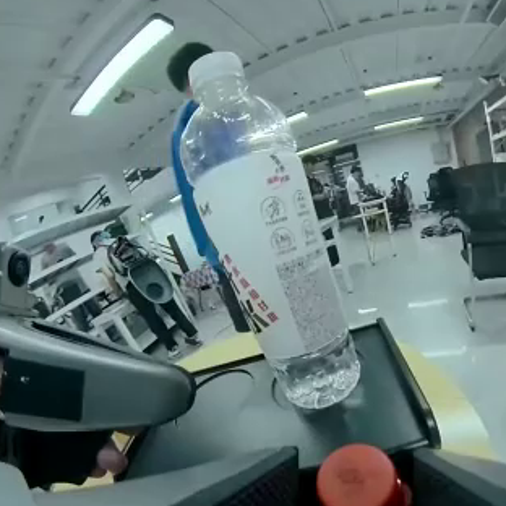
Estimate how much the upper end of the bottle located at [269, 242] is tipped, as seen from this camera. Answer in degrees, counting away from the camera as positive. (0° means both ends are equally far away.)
-4
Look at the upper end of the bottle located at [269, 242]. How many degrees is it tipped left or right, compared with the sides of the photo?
Left by 18 deg.
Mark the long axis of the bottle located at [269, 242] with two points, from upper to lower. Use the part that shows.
[213, 52] and [331, 404]
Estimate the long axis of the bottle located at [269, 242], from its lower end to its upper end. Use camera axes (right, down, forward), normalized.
x=-0.34, y=-0.94, z=-0.06
